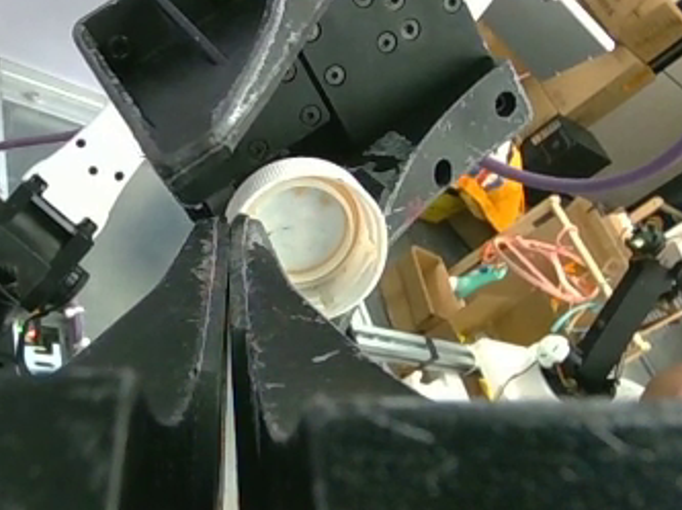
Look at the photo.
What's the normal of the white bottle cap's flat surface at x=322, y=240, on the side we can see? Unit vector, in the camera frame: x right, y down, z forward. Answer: x=0.25, y=0.23, z=-0.94
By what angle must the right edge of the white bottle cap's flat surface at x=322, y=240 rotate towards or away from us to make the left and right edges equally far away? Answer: Turn it 13 degrees towards us
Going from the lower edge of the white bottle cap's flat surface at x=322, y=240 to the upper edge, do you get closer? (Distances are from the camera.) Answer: Yes
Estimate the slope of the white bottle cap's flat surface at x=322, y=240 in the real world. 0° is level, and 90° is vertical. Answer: 60 degrees
